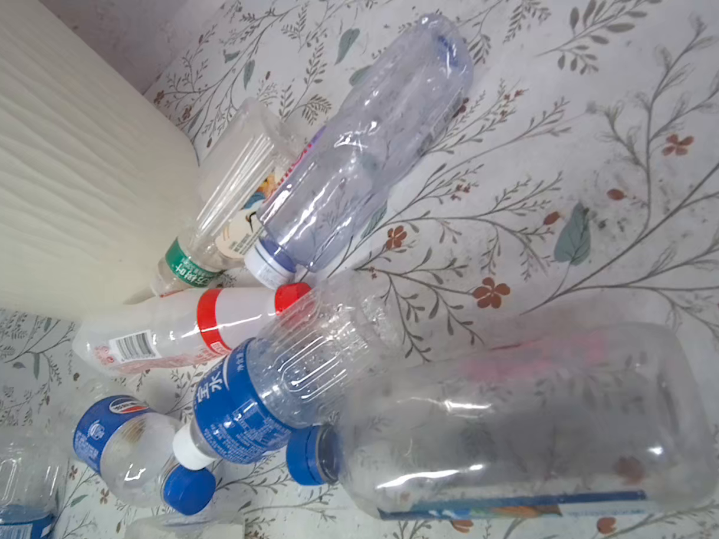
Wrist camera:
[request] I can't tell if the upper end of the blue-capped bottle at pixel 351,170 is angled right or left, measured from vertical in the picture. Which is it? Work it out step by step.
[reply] Ends: upper 463,36; lower 259,280
Result: right
